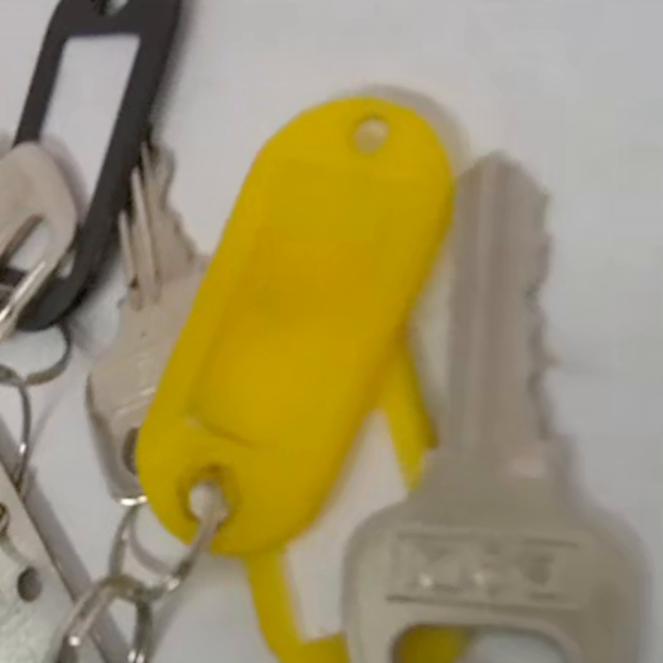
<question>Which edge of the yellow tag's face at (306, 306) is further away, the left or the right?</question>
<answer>left</answer>
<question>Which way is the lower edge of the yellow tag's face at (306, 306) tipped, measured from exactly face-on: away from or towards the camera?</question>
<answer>towards</answer>
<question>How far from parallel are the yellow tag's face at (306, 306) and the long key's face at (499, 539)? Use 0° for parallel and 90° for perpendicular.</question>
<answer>4 degrees</answer>
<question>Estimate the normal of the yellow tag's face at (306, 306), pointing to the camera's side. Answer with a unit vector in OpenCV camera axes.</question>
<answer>[-0.28, -0.30, -0.91]</answer>
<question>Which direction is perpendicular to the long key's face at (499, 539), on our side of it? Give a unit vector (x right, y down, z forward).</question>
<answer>[-0.33, -0.25, -0.91]</answer>
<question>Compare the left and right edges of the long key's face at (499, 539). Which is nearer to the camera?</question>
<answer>right</answer>
